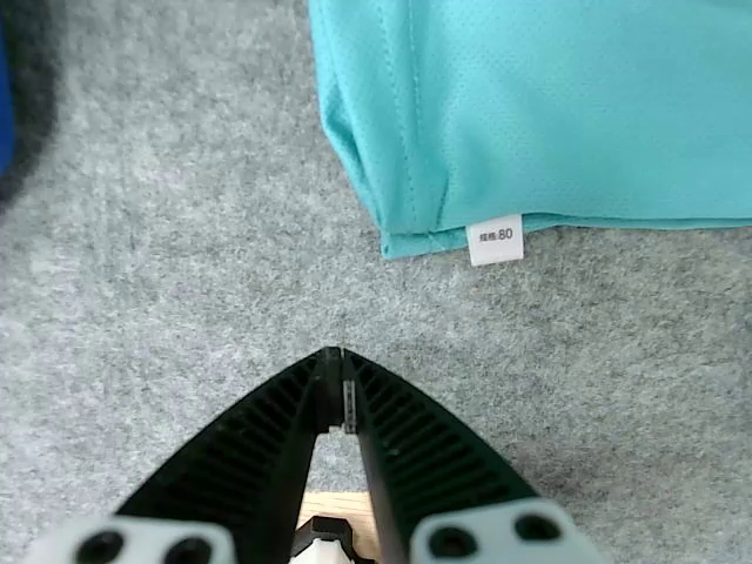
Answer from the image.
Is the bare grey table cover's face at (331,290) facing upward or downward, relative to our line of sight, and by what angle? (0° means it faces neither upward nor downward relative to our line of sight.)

Down by 30 degrees.

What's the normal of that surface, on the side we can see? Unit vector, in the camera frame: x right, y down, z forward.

x=0.03, y=0.49, z=-0.87

